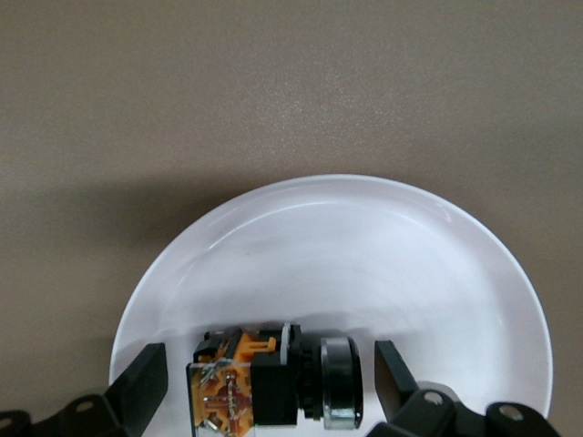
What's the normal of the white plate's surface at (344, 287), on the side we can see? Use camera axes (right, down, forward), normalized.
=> x=0.03, y=0.18, z=-0.98
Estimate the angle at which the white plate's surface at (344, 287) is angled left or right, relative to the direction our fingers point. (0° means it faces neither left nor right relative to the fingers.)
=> right by 2°
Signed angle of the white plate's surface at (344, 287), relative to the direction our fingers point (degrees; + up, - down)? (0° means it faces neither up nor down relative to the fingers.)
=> -4
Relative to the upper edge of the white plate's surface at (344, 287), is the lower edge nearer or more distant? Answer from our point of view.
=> more distant
